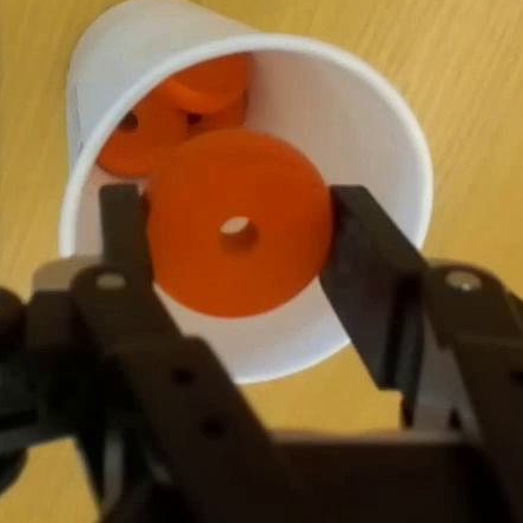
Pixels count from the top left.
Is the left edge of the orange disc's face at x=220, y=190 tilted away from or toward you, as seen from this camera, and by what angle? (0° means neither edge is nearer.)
7° toward me
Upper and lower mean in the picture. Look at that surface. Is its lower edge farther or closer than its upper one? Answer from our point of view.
farther
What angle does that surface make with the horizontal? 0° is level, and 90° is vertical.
15°
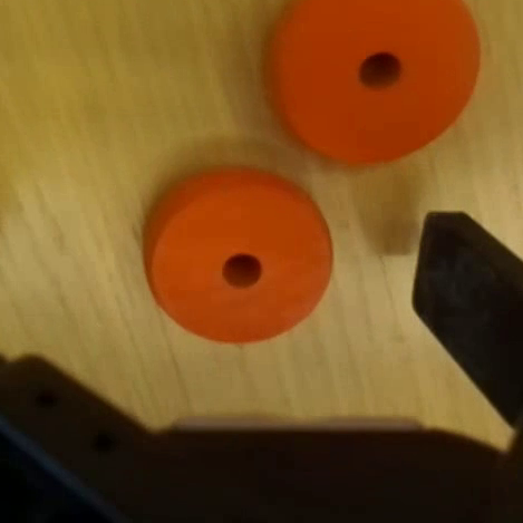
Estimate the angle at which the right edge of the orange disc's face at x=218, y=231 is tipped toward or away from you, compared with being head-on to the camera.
9° away from me
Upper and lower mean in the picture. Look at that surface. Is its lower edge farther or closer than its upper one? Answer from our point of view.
farther
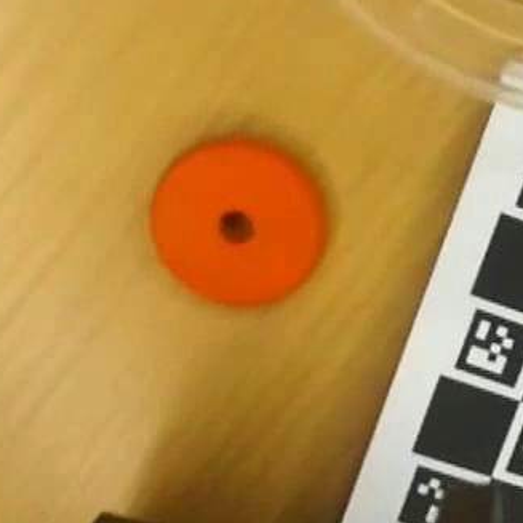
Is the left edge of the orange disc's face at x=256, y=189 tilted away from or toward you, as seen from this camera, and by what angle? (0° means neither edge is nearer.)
8° away from me
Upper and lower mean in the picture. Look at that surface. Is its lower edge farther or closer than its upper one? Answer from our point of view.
farther
